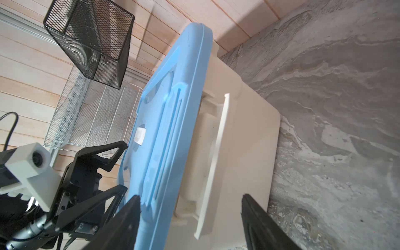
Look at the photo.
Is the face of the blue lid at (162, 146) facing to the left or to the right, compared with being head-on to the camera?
left
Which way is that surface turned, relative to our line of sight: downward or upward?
up
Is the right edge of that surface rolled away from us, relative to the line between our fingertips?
no
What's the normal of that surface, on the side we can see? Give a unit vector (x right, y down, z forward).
(-0.80, -0.29, -0.52)
